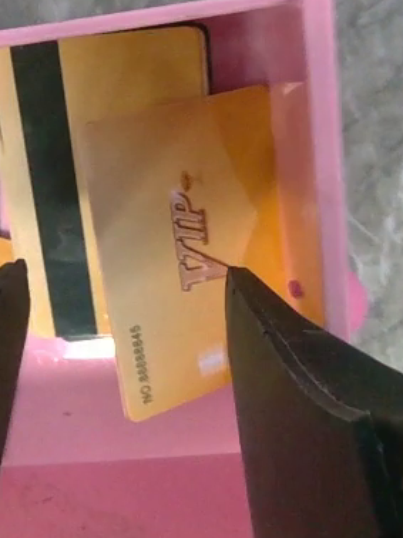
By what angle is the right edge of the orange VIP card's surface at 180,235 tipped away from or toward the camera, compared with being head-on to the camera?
11° away from the camera
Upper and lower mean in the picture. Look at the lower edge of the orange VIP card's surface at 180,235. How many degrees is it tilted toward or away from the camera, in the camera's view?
13° away from the camera
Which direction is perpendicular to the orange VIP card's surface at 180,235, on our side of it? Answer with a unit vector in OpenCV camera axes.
x=0.22, y=0.28, z=-0.94
